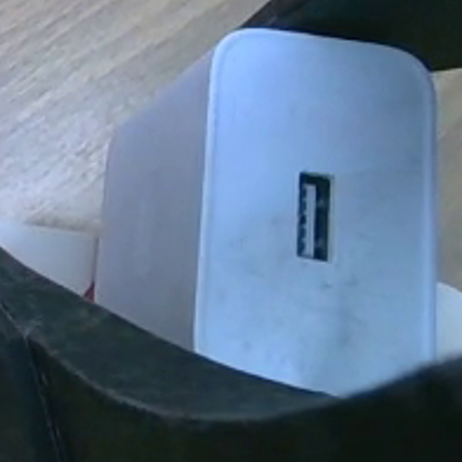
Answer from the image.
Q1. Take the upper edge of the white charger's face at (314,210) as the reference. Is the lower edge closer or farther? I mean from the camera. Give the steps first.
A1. Normal (right, down, forward): (0.38, -0.18, -0.91)
Result: closer

